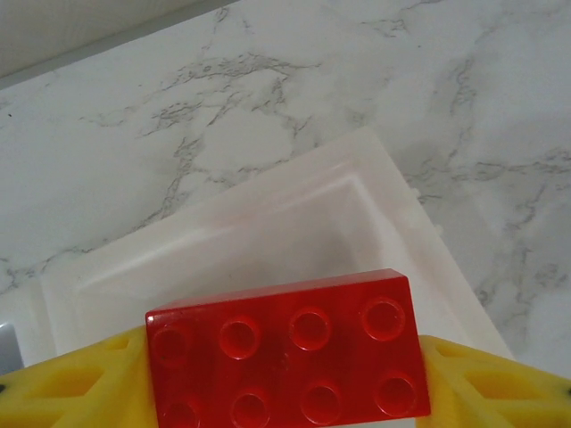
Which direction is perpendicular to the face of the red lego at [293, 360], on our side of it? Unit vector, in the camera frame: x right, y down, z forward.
[-0.05, -0.09, -1.00]
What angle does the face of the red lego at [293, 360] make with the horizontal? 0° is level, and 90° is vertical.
12°.
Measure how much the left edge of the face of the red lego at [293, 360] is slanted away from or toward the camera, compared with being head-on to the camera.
2° away.
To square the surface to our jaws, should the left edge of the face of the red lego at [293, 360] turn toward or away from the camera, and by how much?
Turn it 2° toward the camera.
